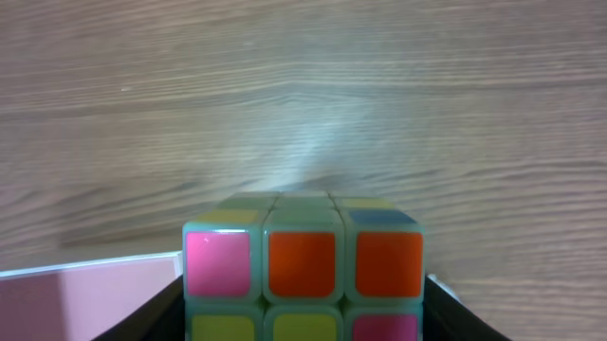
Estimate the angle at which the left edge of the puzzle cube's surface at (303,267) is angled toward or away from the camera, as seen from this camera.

0 degrees

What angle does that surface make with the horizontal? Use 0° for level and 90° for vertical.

5 degrees

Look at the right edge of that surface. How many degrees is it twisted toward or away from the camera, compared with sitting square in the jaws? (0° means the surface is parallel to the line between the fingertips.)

0 degrees

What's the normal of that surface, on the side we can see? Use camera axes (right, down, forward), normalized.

x=0.01, y=0.07, z=-1.00

